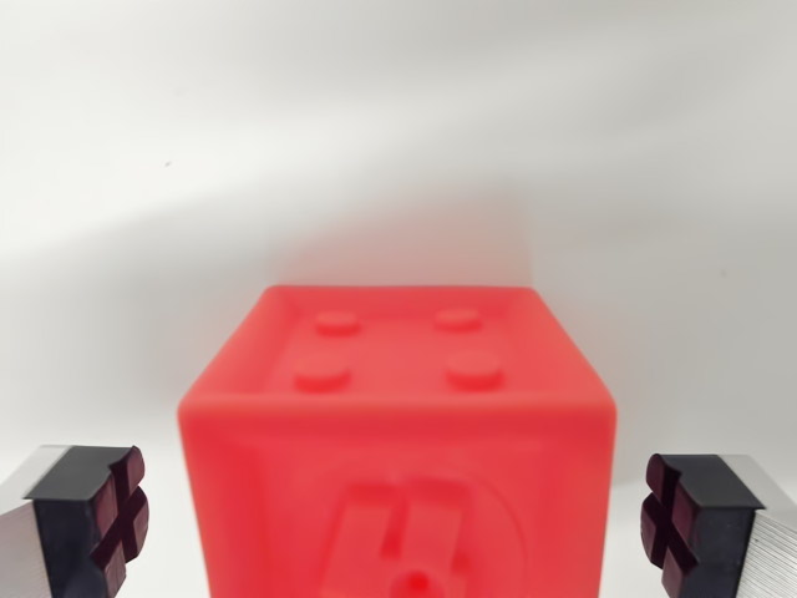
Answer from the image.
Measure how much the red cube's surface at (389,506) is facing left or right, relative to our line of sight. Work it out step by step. Normal (right, down, forward): x=0.01, y=0.28, z=-0.96
Result: 0°.
